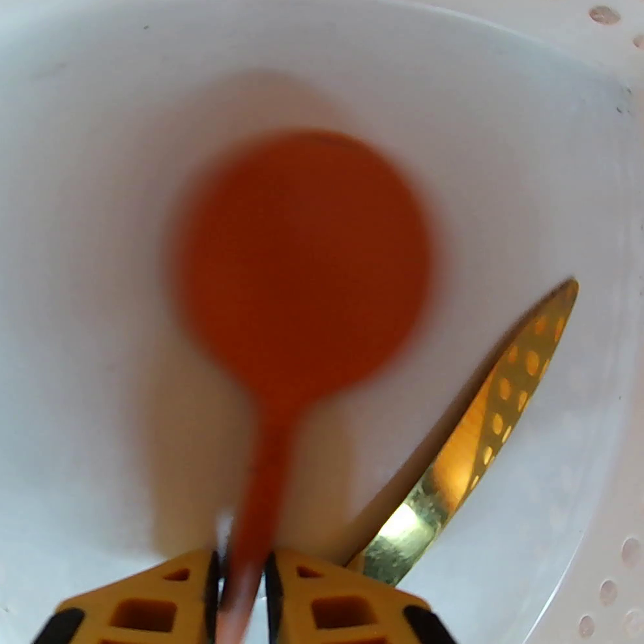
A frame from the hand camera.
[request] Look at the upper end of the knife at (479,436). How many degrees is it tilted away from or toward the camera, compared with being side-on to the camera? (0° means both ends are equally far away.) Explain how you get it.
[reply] Ends: upper (564,272); lower (366,582)
Axis, lower to upper (right, down, forward): x=0.48, y=-0.87, z=-0.10
Result: toward by 9 degrees
